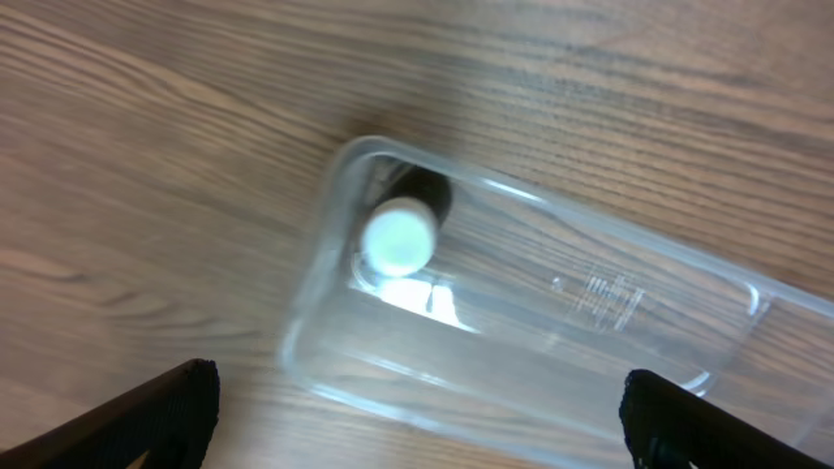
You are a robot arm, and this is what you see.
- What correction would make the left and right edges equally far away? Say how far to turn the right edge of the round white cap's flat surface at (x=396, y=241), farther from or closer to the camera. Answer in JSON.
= {"turn": "farther", "degrees": 5}
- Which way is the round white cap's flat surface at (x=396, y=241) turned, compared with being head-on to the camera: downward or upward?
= Down
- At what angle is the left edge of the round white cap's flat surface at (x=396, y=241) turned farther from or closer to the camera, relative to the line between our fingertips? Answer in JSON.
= {"direction": "farther", "degrees": 2}
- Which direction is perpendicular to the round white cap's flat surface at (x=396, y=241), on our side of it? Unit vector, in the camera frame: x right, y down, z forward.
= x=-0.04, y=0.33, z=-0.94
